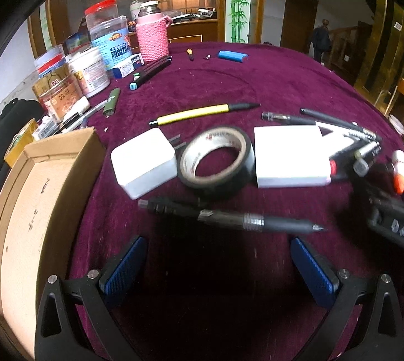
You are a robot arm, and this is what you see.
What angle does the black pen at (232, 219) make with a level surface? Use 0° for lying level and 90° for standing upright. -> 2°
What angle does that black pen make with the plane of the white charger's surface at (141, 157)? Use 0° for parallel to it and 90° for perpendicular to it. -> 4°
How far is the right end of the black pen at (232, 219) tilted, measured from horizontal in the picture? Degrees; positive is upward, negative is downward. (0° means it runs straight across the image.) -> -9
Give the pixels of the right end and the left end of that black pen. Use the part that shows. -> (326, 230) and (138, 201)
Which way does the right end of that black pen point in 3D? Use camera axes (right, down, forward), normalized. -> x=0.96, y=0.13, z=-0.23
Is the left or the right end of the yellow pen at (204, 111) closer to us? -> left
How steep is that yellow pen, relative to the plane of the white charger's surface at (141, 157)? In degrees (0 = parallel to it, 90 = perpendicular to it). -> 0°
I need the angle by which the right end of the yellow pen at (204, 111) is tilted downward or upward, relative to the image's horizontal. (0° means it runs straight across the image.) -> 10° up
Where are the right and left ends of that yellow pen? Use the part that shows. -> (260, 104) and (149, 124)
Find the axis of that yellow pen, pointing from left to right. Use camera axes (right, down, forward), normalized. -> x=0.96, y=-0.25, z=0.09
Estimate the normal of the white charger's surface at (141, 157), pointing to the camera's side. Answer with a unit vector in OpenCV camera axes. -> x=-0.06, y=-0.54, z=-0.84
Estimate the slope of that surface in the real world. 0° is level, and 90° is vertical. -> 2°
